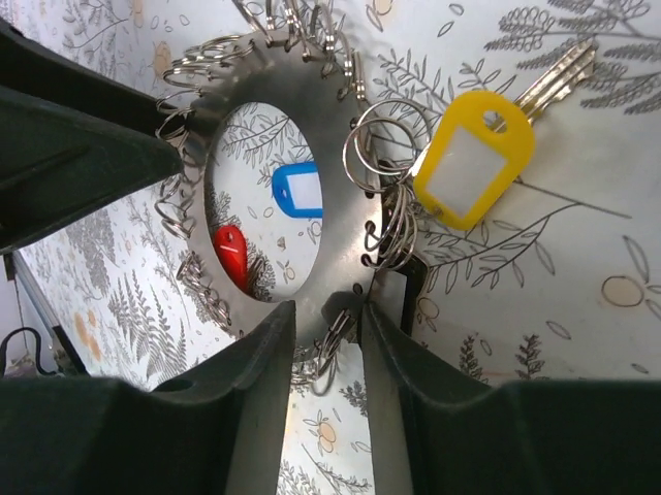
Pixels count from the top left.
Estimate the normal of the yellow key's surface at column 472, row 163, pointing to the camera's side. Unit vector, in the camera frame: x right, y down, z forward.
(-0.61, 0.46, -0.65)
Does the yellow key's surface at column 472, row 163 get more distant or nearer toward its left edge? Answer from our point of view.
more distant
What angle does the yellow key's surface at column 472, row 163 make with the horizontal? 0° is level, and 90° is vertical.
15°
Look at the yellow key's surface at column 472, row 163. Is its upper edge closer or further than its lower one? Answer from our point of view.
closer
